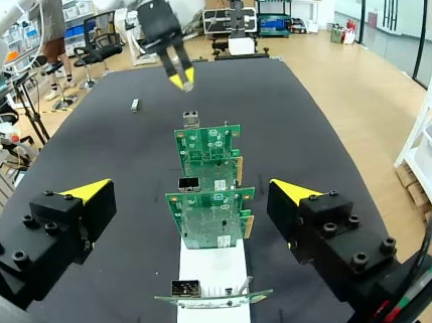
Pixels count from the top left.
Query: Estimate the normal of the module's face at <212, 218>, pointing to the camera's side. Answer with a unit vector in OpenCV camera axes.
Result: [0.06, 0.72, -0.69]
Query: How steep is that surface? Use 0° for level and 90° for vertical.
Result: 89 degrees
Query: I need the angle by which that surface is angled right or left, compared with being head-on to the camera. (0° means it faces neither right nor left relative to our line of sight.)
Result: right by 6 degrees
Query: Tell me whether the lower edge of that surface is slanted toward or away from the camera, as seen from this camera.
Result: away
